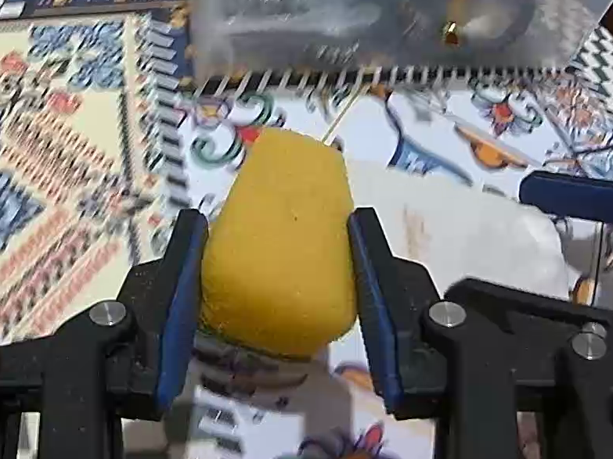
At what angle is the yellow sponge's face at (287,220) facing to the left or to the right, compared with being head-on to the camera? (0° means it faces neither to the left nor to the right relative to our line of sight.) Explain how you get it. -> Normal (right, down, forward): x=0.21, y=-0.66, z=-0.72
Result: right by 15°
